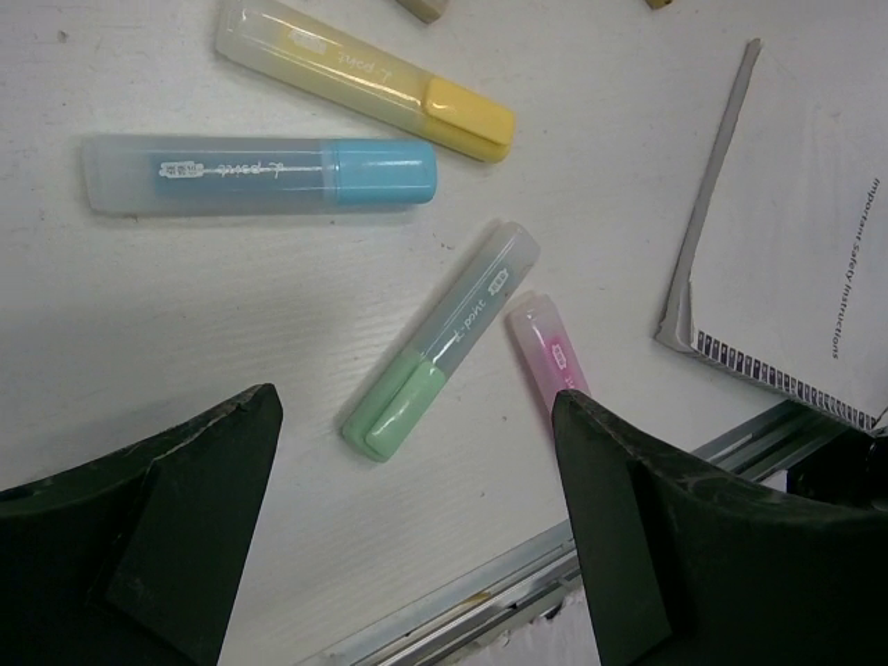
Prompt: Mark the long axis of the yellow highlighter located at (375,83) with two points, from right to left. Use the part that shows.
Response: (511,144) and (221,15)

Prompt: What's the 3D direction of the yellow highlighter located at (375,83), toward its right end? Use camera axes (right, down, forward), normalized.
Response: x=0.88, y=0.23, z=0.43

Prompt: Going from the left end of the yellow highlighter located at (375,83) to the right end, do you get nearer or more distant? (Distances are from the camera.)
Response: More distant

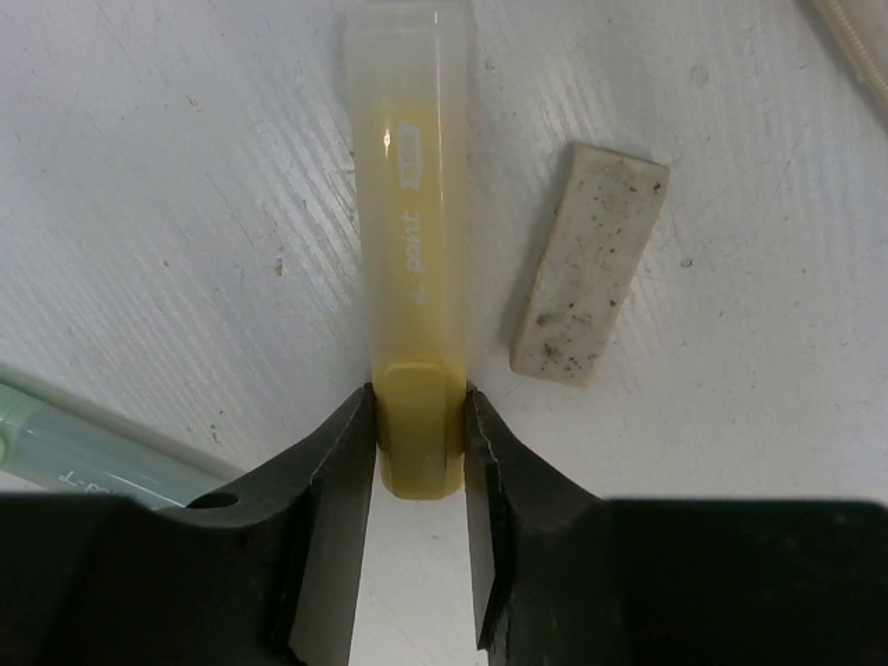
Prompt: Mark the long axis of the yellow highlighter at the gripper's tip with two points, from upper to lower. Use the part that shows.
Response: (398,3) and (426,500)

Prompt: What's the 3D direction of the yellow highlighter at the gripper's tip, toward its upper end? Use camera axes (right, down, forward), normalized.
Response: x=-0.03, y=-0.92, z=-0.39

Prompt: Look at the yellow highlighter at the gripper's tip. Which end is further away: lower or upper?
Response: Lower

